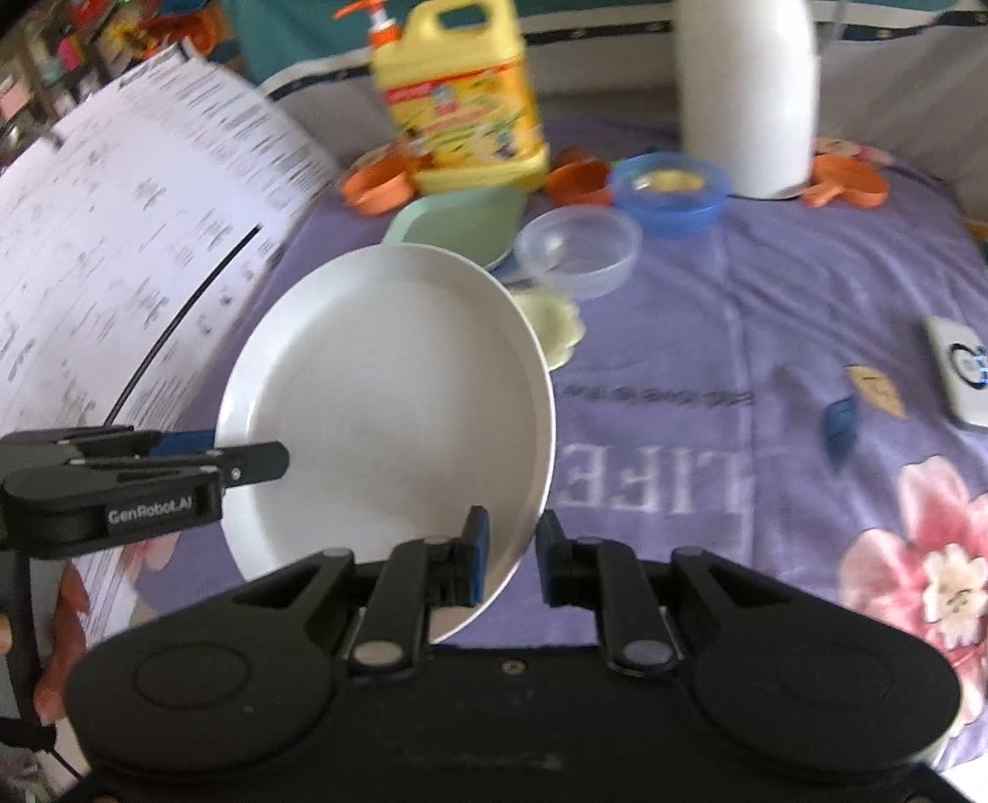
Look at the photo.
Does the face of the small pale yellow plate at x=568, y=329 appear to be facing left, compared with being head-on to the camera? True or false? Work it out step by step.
Normal (right, down, forward): [-0.26, -0.59, -0.76]
Result: true
